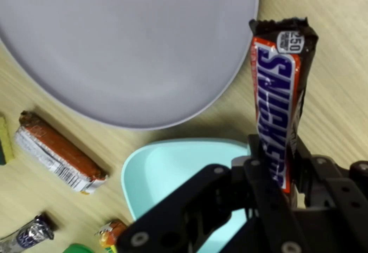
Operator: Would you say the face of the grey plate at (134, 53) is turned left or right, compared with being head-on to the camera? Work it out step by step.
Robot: Normal (right, down, forward): x=-0.32, y=0.44, z=-0.84
Result: left
